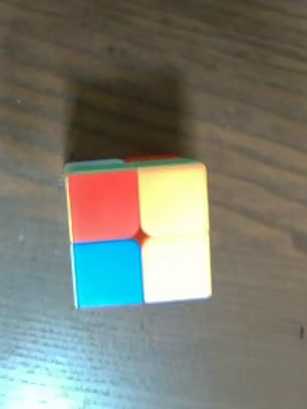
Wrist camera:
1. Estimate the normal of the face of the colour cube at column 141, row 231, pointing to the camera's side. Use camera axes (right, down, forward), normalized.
[0.20, 0.16, -0.97]
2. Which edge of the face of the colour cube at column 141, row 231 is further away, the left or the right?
The right edge.
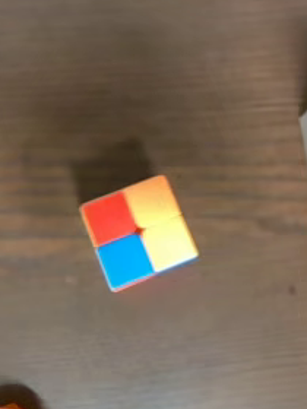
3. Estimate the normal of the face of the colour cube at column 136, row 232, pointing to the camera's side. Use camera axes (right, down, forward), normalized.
[0.11, -0.20, -0.97]
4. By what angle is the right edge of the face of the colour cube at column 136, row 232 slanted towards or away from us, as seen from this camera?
Away from us by 4°.
